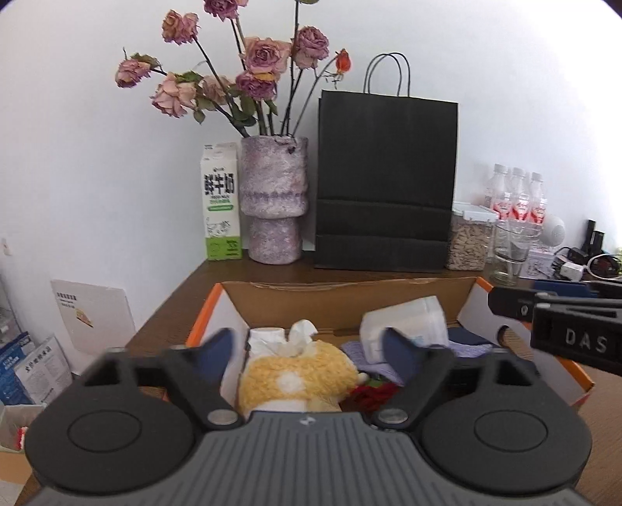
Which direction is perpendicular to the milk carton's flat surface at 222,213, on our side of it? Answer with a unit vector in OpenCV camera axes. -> x=0.18, y=0.32, z=-0.93
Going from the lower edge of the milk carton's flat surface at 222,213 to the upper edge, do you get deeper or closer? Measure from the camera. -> closer
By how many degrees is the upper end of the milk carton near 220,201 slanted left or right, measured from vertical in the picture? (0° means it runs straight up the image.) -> 5° left
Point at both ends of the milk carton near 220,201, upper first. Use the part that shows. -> 216,143 and 226,259
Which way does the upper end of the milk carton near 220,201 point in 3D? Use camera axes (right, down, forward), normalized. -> x=-0.02, y=-0.95, z=-0.32
